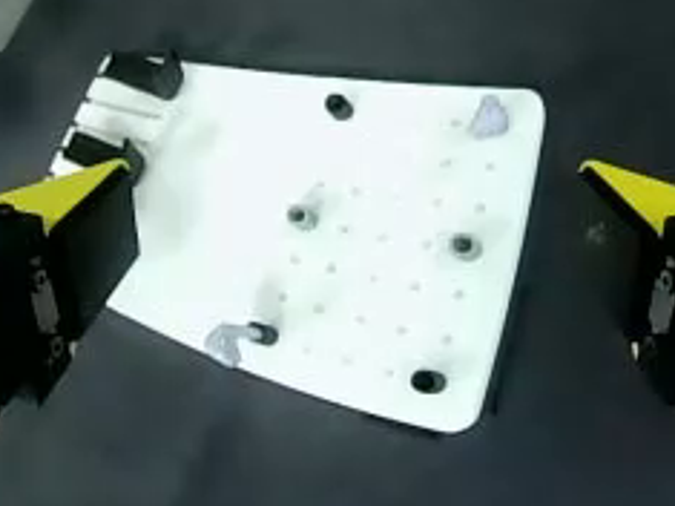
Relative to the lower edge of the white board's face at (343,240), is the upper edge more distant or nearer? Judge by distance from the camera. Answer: more distant
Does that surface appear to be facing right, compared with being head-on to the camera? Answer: no
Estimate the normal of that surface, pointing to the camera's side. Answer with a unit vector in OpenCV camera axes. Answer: [-0.41, -0.25, -0.88]
